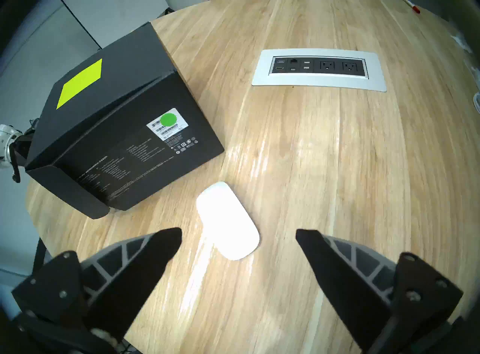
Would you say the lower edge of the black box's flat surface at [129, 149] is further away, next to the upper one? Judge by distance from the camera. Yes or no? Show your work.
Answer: Normal (right, down, forward): (0.49, 0.73, -0.47)
Result: Yes.
